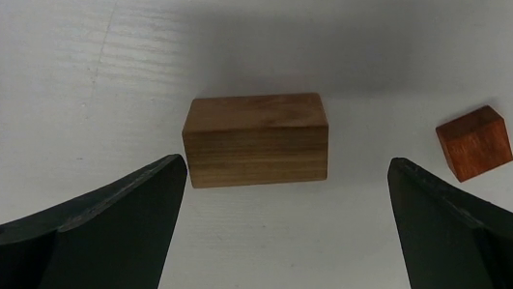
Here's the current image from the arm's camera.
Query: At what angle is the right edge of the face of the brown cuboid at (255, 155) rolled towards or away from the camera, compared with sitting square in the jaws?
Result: 5° away
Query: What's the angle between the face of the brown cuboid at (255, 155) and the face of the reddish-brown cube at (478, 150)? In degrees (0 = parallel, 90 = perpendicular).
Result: 2°
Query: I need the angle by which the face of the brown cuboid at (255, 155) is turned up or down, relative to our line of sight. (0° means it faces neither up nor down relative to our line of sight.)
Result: 35° down
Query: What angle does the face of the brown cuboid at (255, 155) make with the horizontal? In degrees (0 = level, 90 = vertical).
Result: 1°
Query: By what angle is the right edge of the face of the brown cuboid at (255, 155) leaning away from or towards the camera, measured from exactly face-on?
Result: 2° towards
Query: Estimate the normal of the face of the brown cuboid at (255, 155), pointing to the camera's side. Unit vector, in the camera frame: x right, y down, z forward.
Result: [-0.02, 0.55, -0.84]
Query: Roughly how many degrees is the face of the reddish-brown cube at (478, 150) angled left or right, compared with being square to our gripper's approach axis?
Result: 3° right
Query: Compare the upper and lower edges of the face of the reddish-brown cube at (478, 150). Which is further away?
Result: lower
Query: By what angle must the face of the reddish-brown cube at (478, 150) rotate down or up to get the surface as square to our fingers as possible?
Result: turn it 20° down
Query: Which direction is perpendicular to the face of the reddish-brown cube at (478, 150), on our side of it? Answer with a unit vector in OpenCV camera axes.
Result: [-0.05, 0.56, -0.83]
